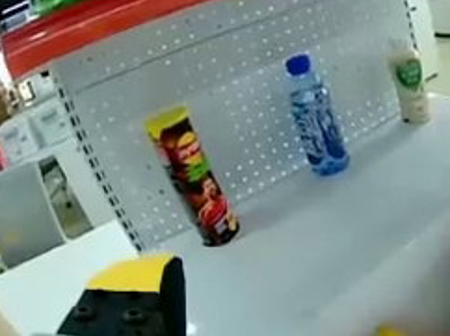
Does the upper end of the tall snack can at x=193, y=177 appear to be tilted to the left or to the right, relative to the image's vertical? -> left
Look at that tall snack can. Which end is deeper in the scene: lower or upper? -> lower
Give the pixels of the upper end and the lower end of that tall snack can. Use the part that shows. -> x=164, y=111 and x=227, y=242
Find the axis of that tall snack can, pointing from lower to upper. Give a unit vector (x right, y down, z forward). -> [-0.37, -0.84, -0.39]
